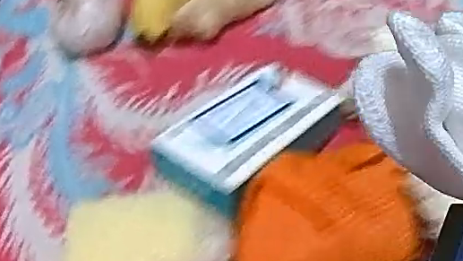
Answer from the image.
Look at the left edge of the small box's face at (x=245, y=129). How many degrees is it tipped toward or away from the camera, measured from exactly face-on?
2° away.
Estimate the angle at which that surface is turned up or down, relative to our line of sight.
54° up.
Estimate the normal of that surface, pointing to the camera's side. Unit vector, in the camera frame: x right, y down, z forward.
x=-0.03, y=-0.81, z=-0.59
